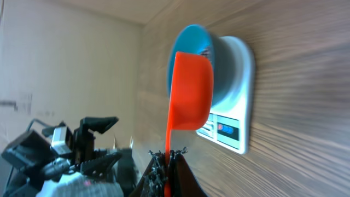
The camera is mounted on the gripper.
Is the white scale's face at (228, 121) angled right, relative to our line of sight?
No
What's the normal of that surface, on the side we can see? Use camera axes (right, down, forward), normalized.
[-0.90, 0.05, -0.43]
